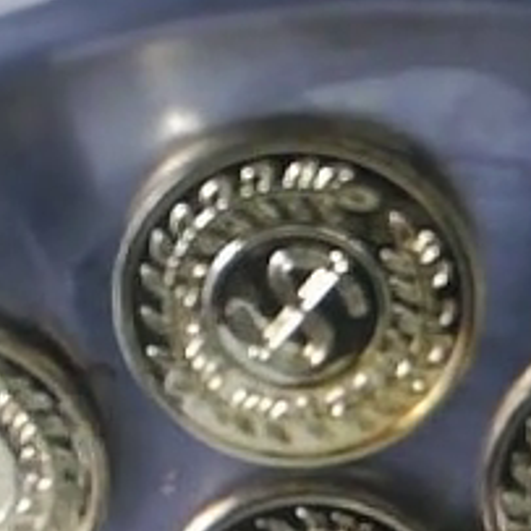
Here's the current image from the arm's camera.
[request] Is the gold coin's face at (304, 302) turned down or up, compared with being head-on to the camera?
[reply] down
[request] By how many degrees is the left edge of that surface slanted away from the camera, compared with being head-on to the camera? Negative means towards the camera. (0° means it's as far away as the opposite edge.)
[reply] 2
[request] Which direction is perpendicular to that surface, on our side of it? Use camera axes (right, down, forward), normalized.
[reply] x=-0.05, y=0.32, z=-0.94
